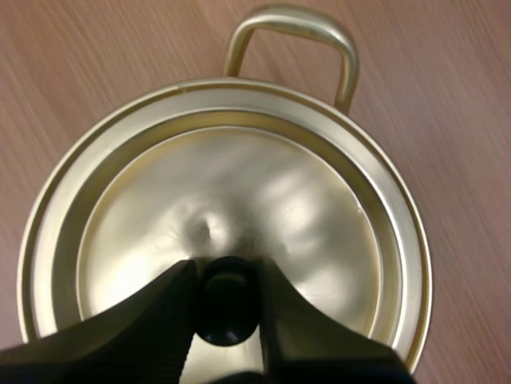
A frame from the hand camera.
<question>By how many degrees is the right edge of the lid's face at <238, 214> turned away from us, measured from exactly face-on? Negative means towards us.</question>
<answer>-5</answer>
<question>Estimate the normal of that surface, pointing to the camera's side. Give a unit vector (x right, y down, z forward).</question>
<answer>x=-0.04, y=0.01, z=-1.00</answer>
